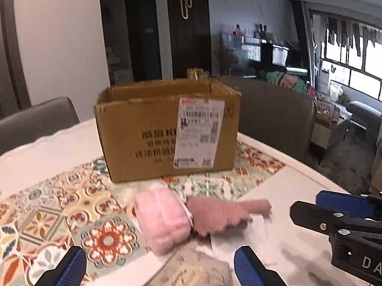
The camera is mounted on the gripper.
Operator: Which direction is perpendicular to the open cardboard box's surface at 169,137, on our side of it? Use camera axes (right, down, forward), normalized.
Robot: x=0.23, y=0.45, z=-0.86
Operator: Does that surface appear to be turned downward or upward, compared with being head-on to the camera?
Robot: Down.
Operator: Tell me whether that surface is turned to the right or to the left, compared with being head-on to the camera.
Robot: Right.
